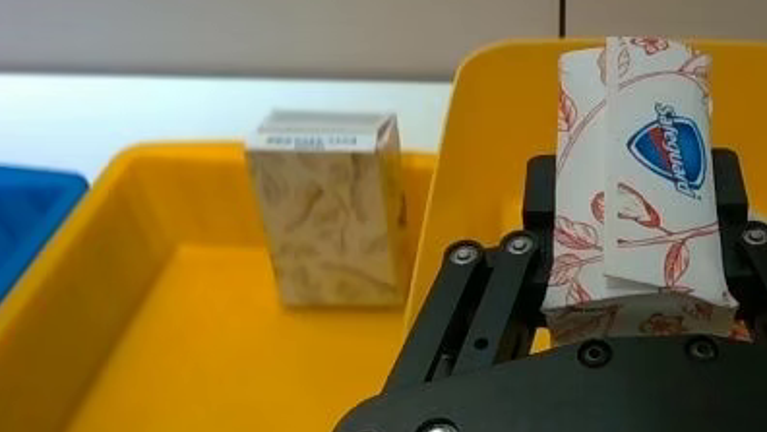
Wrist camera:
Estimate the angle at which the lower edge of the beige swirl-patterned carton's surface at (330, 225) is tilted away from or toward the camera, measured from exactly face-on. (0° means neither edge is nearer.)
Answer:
away by 41°
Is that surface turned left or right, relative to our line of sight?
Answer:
left
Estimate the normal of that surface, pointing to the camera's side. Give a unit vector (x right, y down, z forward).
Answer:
[-0.19, 0.63, -0.75]
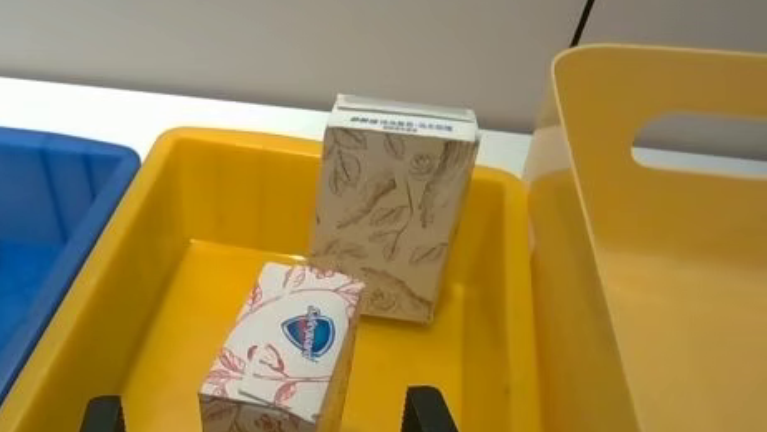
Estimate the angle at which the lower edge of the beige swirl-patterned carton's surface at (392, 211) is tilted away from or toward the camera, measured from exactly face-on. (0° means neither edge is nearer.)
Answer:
away by 31°
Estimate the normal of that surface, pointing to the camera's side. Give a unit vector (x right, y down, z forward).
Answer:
[-0.03, 0.52, -0.86]
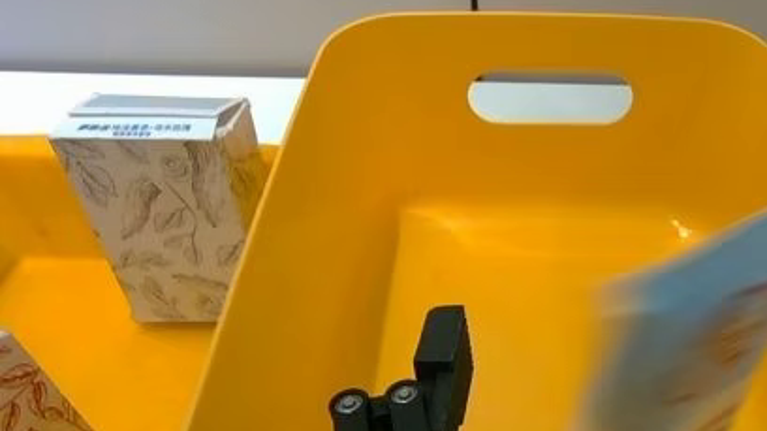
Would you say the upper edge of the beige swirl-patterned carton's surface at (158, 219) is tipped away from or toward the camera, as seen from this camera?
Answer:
toward
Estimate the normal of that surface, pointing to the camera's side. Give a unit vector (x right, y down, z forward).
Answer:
[-0.14, 0.61, -0.78]
